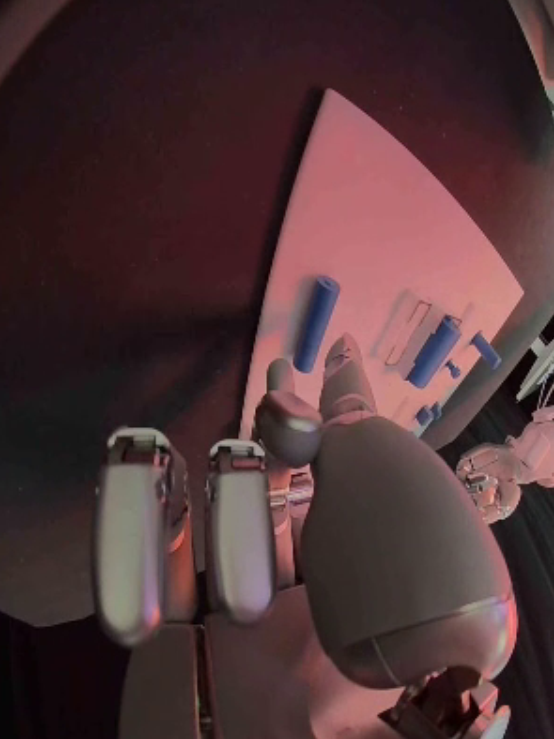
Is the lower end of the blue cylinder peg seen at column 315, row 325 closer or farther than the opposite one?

Farther.

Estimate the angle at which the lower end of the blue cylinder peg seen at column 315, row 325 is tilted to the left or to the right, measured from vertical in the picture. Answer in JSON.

{"direction": "left", "degrees": 18}

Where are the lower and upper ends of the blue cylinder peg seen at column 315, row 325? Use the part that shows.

column 300, row 371 and column 330, row 278

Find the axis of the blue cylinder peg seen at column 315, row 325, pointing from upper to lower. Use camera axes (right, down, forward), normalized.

[-0.22, 0.76, 0.61]

